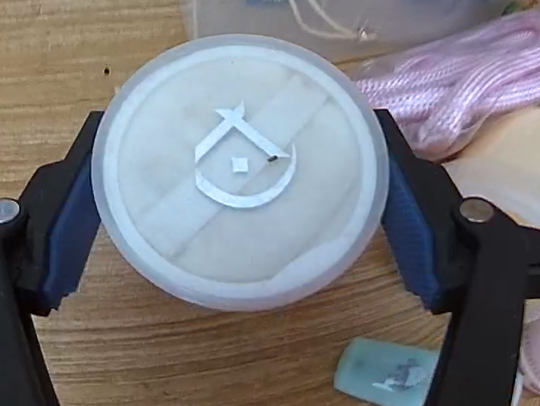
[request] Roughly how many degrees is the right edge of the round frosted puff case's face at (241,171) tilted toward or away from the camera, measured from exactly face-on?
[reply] 3° away
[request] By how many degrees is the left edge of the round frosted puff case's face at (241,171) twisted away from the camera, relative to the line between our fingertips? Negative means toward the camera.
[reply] -2
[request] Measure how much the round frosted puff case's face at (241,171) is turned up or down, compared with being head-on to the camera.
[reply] 15° up
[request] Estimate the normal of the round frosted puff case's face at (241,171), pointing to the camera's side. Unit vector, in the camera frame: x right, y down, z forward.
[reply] [0.10, -0.19, -0.98]
